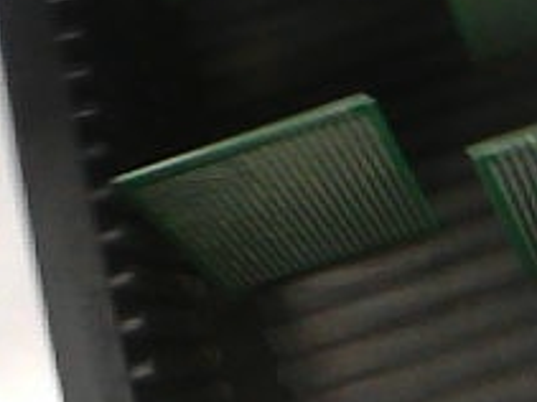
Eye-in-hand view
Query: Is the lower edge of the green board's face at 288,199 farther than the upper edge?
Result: yep
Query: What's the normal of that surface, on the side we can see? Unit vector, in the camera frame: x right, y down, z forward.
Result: (0.21, 0.86, -0.46)
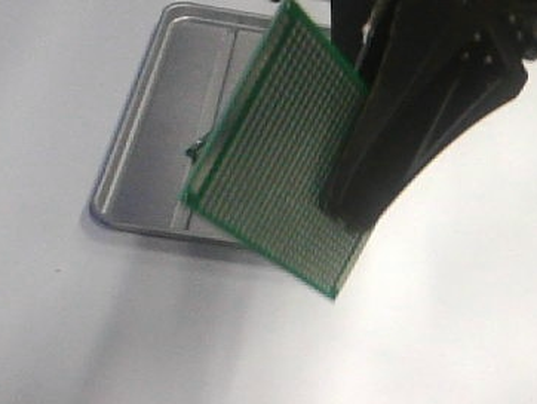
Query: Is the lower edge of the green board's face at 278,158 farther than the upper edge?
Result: yep
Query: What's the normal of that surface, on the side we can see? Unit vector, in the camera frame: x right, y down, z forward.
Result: (0.65, 0.27, -0.71)
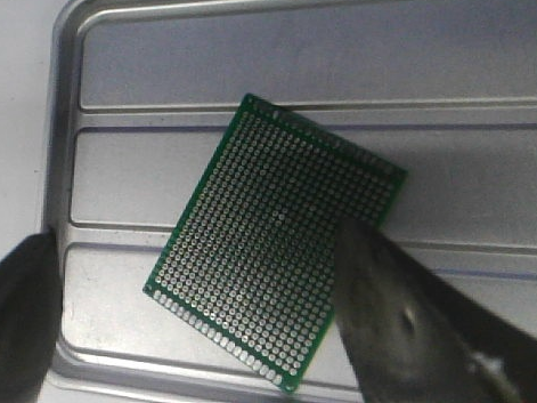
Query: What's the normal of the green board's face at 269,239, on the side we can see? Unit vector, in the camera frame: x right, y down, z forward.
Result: (-0.19, -0.04, -0.98)
